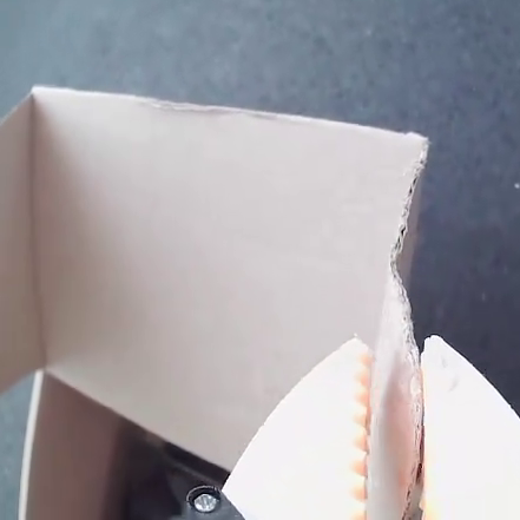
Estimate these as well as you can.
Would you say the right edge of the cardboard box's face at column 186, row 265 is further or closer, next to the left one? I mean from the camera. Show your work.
Normal (right, down, forward): (-0.51, 0.20, -0.84)
Result: closer
